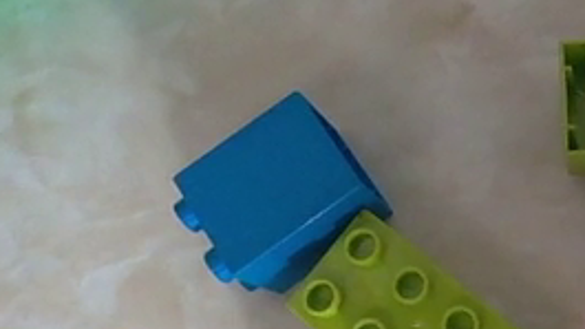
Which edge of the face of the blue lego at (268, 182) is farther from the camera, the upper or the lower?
upper

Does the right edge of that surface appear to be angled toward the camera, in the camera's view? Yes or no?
yes

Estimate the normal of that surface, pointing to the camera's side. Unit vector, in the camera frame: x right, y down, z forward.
(-0.34, -0.30, -0.89)

